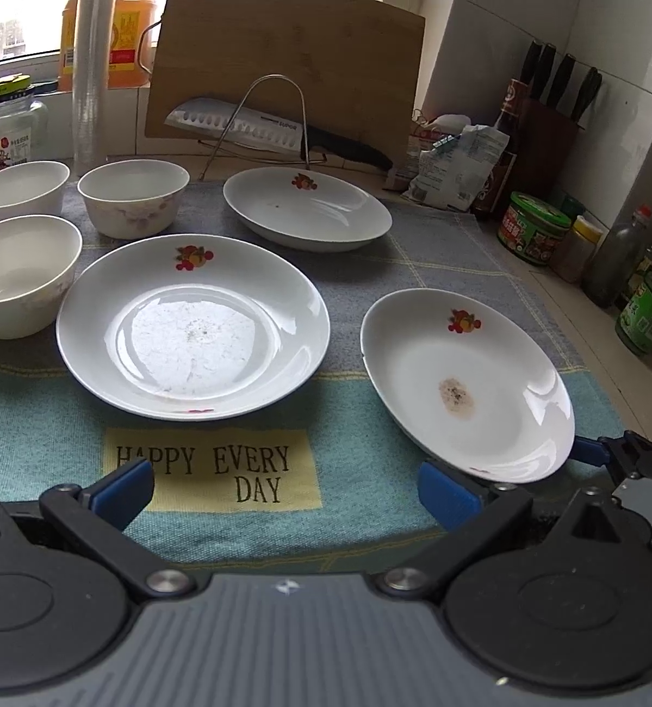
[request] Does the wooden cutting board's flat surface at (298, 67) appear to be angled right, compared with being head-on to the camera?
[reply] Yes
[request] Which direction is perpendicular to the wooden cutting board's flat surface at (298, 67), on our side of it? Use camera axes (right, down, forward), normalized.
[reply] (0.29, 0.45, -0.84)
